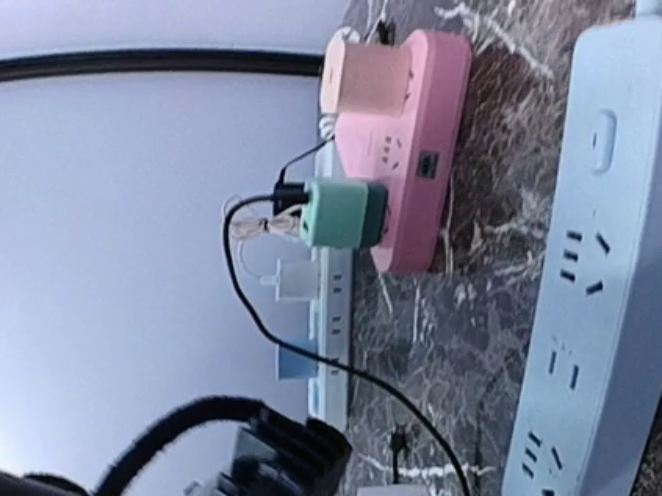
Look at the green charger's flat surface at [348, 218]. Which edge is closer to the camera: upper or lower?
Upper
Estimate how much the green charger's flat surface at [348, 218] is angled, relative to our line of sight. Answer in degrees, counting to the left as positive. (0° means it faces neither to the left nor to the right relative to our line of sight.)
-20
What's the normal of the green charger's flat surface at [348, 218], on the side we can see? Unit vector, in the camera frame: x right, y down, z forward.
[0.31, 0.30, -0.90]
